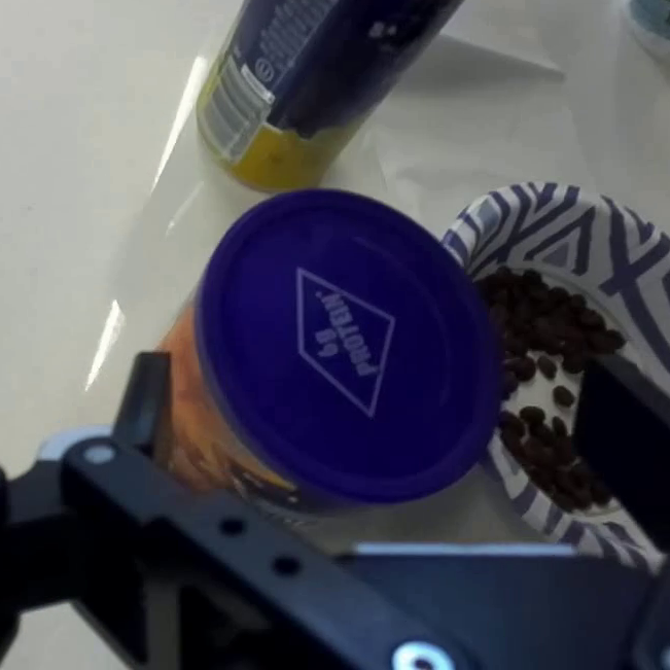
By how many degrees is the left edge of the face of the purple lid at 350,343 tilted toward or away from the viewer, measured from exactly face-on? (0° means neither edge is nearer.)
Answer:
30 deg toward the viewer
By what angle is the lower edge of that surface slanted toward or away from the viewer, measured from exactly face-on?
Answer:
25 deg toward the viewer
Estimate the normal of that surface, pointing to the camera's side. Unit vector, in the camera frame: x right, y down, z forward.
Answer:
x=0.45, y=-0.39, z=-0.81
